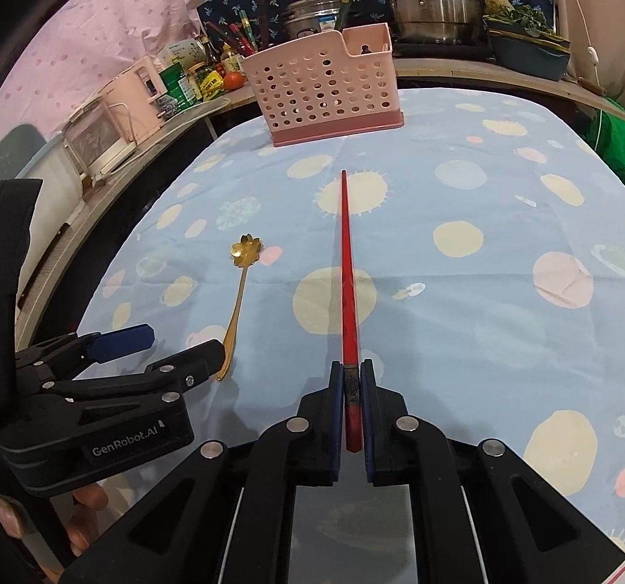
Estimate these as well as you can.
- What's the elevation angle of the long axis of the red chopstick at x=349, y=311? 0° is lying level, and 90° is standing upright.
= 7 degrees
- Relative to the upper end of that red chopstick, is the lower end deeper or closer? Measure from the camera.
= Closer
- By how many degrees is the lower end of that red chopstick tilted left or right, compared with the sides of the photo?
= 2 degrees right
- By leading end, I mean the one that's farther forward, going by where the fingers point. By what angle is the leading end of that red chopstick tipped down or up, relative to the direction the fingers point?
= 34 degrees up
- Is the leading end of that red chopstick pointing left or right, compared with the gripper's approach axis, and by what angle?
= 3 degrees left
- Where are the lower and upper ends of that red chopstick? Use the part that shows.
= x=355, y=452 and x=343, y=170
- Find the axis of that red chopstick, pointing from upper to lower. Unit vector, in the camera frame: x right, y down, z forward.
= (-0.06, 0.73, -0.68)
